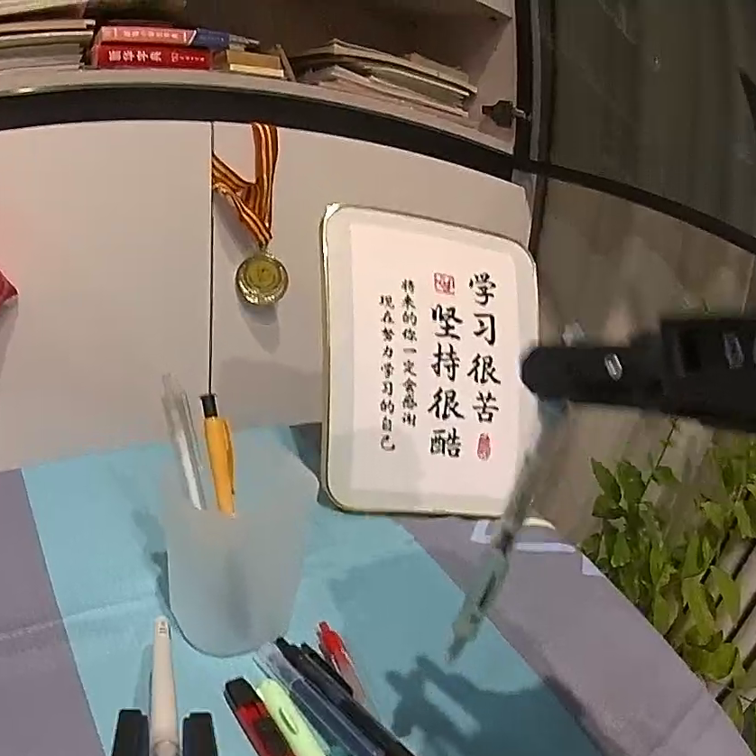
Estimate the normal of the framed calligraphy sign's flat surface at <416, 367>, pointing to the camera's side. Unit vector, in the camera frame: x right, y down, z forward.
(0.35, -0.07, -0.94)
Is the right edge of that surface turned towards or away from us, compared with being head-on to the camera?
away
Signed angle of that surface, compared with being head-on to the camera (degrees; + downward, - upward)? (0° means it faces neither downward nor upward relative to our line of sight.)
-6
